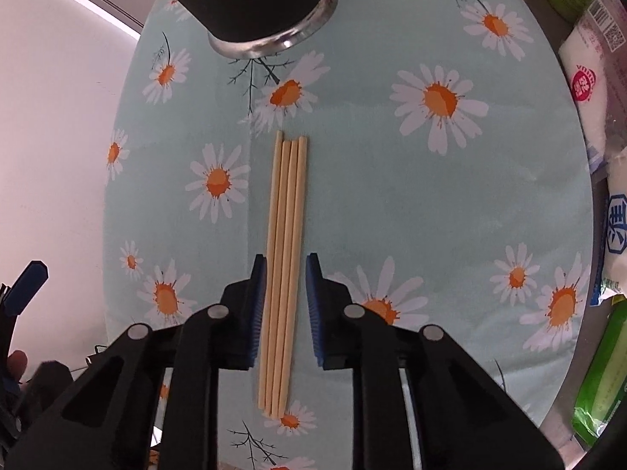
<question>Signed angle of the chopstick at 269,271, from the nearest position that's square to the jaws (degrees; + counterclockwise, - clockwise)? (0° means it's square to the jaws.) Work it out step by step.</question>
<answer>Ends: upper 279,130; lower 261,409
Axis, lower to upper (right, down, forward): (0.07, -1.00, -0.03)
Fingers: (-0.11, -0.39, 0.92)
Result: -4</answer>
